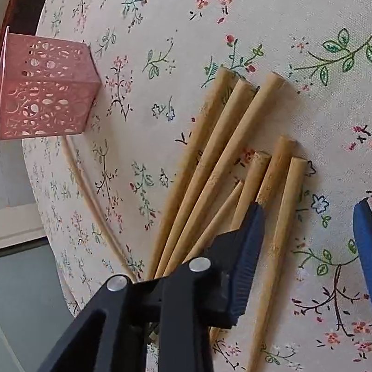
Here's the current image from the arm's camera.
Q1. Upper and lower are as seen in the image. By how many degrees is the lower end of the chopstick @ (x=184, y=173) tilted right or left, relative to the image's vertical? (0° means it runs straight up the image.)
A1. 21° left

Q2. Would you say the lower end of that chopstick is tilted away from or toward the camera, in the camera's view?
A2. away from the camera

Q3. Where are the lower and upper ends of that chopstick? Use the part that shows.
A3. (x=149, y=279) and (x=229, y=69)

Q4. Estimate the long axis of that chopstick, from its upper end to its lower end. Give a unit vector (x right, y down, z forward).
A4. x=-0.32, y=0.77, z=0.55

